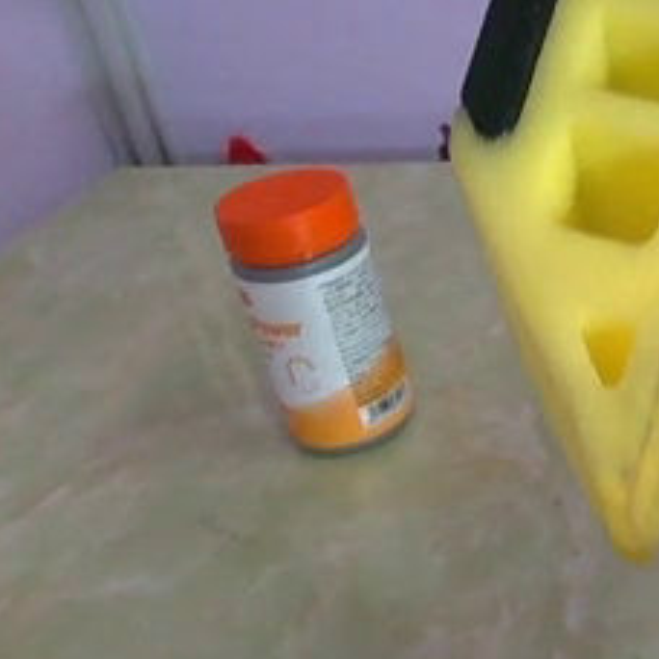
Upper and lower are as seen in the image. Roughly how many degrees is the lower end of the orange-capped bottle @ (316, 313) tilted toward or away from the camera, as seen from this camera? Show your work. Ends: lower (357, 448); upper (273, 173)
Axis, upper to lower (right, down, forward): [0.25, 0.87, 0.43]
Result: 25 deg away
